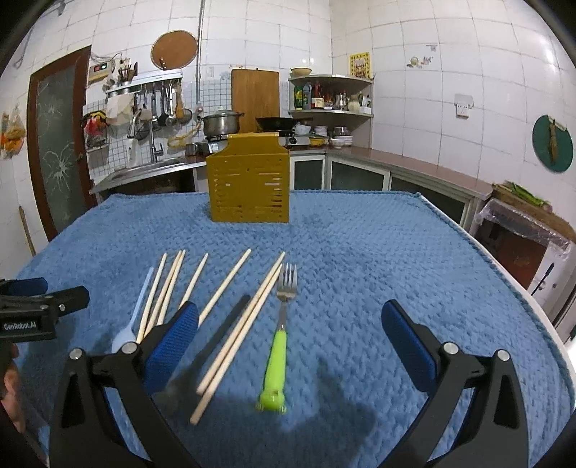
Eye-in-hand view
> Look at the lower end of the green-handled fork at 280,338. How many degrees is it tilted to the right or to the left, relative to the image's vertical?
to the left by 7°
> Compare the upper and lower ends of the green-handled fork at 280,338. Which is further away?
the upper end
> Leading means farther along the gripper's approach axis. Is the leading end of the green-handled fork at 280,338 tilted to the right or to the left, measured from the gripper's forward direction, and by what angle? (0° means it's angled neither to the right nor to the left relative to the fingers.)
to the right by 4°
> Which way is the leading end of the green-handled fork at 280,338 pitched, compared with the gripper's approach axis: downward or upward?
upward
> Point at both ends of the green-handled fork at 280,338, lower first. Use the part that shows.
271,411 and 289,263
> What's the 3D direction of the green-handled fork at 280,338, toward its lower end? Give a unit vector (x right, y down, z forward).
x=-0.07, y=0.40, z=-0.91
